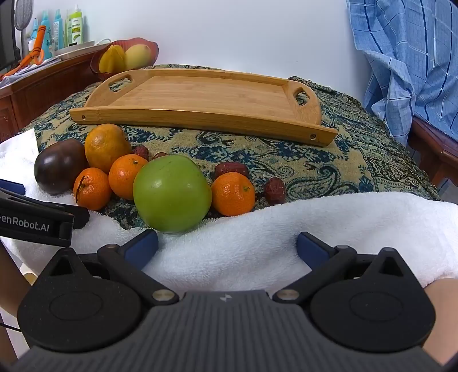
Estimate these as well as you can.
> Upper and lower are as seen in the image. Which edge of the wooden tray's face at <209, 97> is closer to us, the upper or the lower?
lower
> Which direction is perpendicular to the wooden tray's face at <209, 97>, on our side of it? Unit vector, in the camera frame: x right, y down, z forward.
[0.08, -0.75, -0.66]
